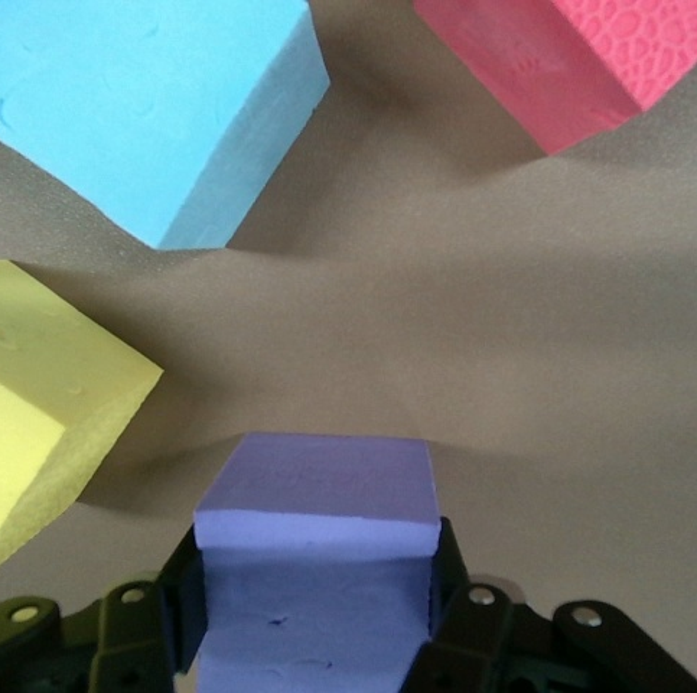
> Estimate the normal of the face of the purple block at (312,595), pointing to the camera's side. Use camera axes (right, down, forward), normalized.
(-0.03, 0.18, -0.98)
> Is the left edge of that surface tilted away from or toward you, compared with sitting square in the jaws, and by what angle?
away by 1°
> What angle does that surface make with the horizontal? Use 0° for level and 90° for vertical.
1°
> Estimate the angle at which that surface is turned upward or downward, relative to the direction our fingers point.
down by 6°
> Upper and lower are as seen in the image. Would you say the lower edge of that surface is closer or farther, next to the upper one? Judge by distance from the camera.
farther
